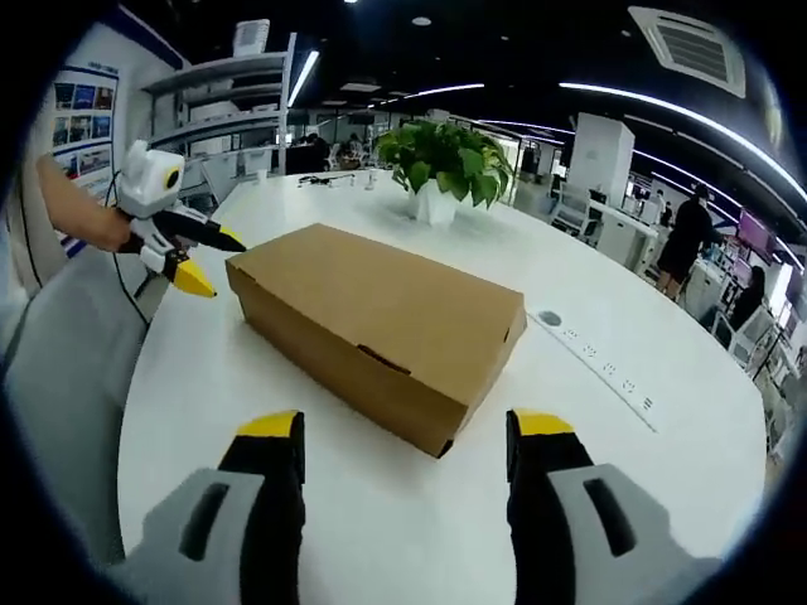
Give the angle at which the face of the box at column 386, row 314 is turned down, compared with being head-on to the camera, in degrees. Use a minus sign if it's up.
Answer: -53
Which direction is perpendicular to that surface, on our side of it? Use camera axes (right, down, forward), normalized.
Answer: (0.08, -0.82, -0.57)
